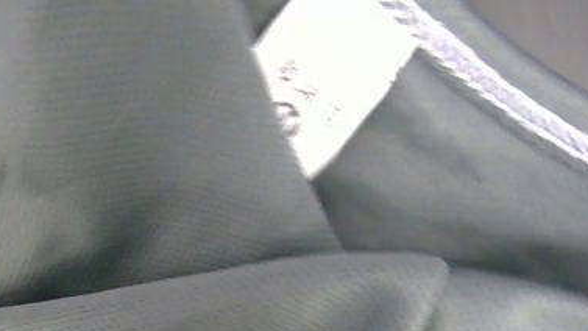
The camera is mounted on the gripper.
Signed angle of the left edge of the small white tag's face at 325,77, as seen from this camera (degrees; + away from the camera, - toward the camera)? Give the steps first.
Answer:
Normal (right, down, forward): (0.09, 0.12, -0.99)
Result: -7
